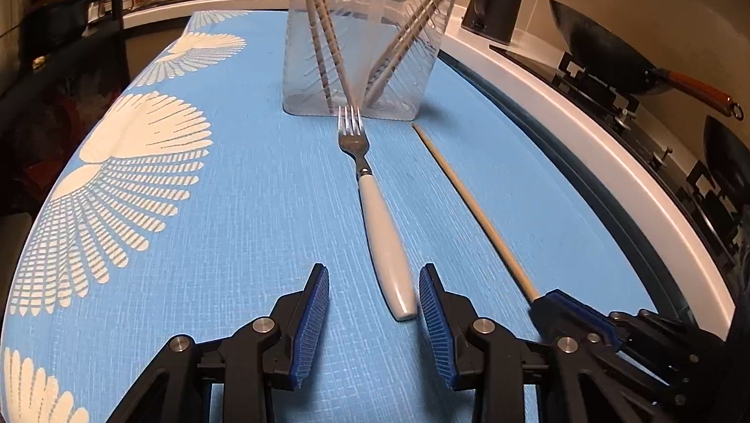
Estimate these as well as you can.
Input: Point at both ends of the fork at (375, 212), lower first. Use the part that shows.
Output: (407, 319) and (343, 105)
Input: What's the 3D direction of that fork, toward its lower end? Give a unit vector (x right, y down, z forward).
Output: (0.21, 0.70, -0.69)
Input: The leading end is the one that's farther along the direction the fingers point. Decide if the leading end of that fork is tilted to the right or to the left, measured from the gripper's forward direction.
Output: Left.
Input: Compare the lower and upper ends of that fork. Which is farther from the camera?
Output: Upper.
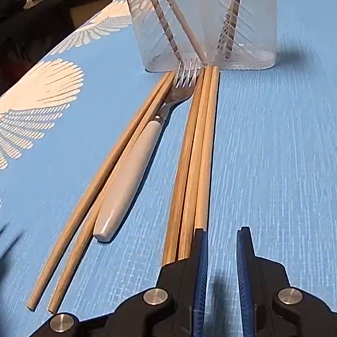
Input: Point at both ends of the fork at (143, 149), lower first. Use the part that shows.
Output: (96, 239) and (195, 61)
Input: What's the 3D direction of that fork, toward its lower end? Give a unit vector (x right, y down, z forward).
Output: (-0.30, 0.67, -0.68)
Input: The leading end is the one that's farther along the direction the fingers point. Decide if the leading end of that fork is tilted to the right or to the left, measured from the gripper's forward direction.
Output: Right.
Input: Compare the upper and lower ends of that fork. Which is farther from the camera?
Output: Upper.
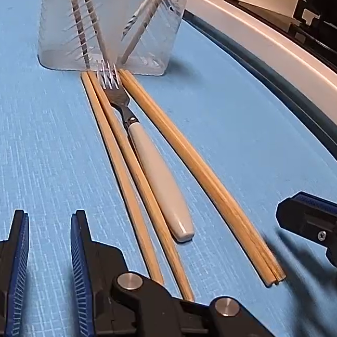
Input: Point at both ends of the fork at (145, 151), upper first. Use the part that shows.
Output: (98, 64) and (188, 240)
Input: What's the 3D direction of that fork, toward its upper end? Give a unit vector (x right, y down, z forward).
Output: (-0.37, -0.66, 0.65)
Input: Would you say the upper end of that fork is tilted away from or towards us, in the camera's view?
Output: Away.
